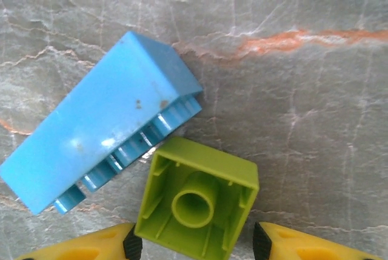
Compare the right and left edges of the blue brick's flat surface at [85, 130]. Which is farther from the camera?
Left
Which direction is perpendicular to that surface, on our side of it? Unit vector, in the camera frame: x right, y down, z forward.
[-0.20, 0.19, -0.96]
